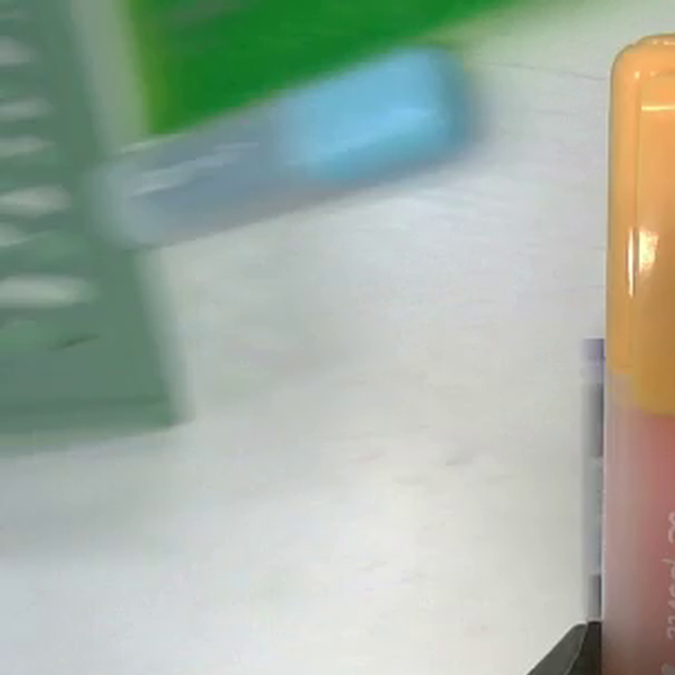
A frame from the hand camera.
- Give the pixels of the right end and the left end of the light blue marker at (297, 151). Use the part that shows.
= (470, 90) and (107, 219)
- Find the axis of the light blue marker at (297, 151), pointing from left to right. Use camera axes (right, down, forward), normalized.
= (0.73, -0.22, -0.64)
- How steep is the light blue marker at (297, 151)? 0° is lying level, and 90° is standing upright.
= 1°
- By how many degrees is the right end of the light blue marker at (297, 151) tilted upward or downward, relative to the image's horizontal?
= 20° upward
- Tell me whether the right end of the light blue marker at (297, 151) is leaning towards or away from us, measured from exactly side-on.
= Towards us
